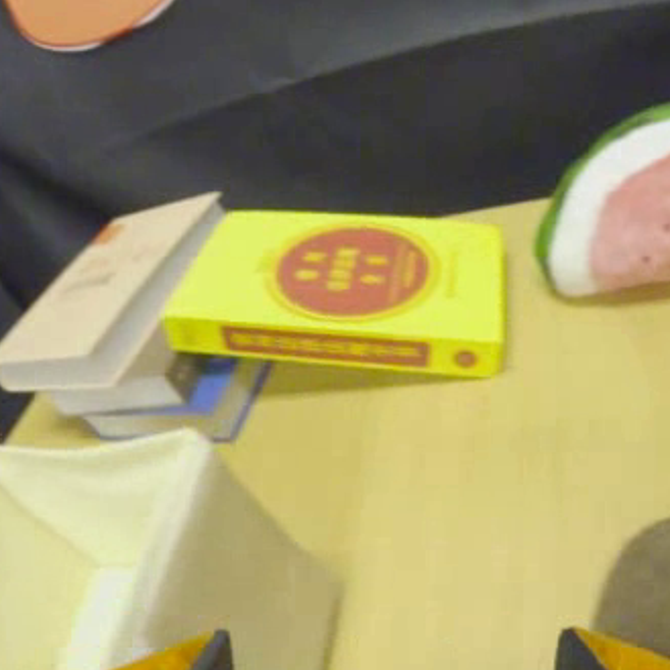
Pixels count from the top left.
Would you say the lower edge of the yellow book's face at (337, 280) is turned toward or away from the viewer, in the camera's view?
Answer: toward the viewer
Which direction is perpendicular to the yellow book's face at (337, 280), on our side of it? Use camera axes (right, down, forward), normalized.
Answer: [-0.08, -0.73, -0.68]
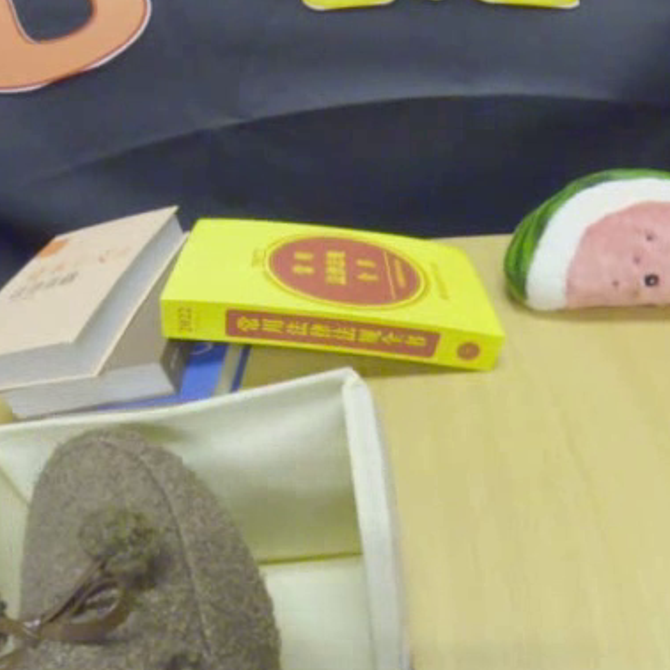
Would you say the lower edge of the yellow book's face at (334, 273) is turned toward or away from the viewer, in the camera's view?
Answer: toward the viewer
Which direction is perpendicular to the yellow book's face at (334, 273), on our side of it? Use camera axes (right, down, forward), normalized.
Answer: [0.15, -0.79, -0.60]
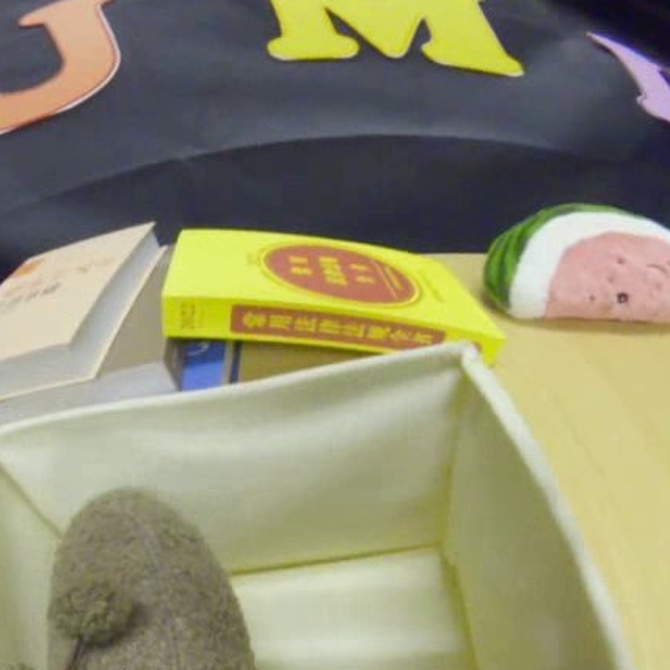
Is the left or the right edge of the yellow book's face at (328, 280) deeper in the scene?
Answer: the right edge
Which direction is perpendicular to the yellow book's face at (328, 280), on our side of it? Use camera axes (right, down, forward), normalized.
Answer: [0.23, -0.82, -0.52]
